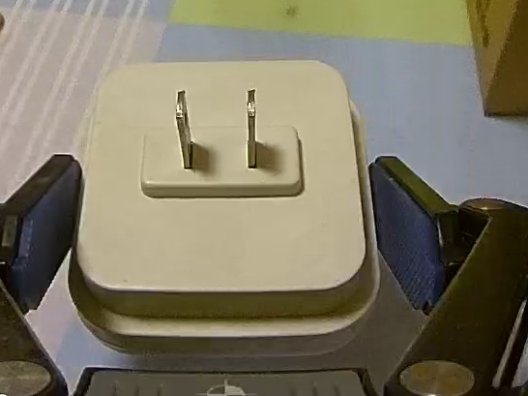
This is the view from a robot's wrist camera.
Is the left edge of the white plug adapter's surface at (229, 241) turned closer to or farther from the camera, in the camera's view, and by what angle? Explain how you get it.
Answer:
Normal (right, down, forward): (0.00, -0.55, -0.84)
Result: 2 deg farther from the camera
